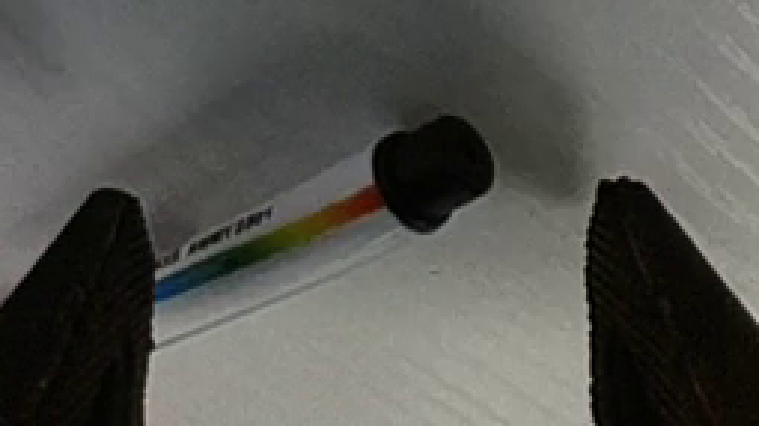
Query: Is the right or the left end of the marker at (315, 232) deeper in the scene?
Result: The left end.
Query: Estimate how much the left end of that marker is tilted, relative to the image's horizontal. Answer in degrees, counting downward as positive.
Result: 26
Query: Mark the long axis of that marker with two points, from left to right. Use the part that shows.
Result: (139, 311) and (486, 143)
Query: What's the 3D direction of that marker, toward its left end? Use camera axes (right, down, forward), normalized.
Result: x=-0.72, y=0.37, z=0.59
